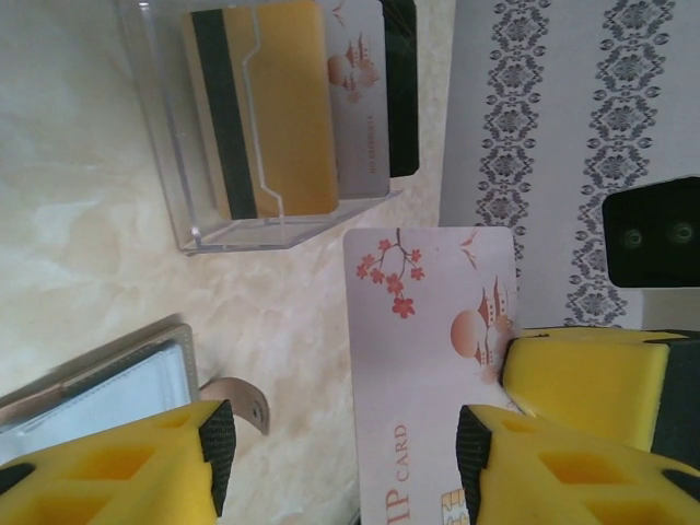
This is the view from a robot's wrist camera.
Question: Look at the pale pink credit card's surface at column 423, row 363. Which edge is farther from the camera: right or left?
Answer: the right edge

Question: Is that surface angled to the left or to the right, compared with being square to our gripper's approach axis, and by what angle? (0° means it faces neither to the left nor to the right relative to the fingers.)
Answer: 27° to the right

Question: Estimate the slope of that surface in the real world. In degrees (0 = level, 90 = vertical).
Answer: 40°

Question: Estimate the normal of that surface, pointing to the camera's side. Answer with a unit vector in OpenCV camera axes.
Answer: [0.42, -0.03, -0.91]

